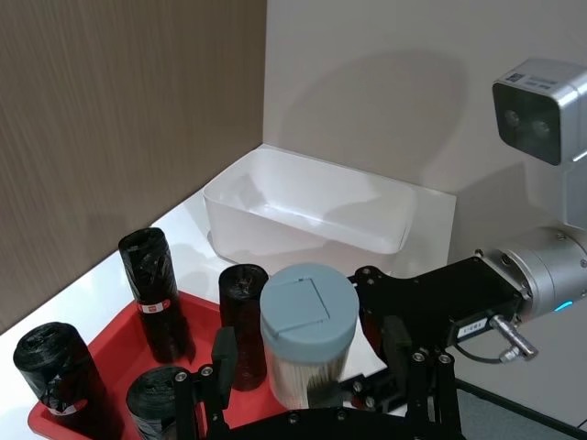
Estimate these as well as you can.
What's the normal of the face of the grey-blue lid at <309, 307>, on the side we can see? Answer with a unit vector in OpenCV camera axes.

x=-0.02, y=-0.76, z=-0.65

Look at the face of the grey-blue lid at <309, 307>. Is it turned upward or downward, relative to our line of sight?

upward

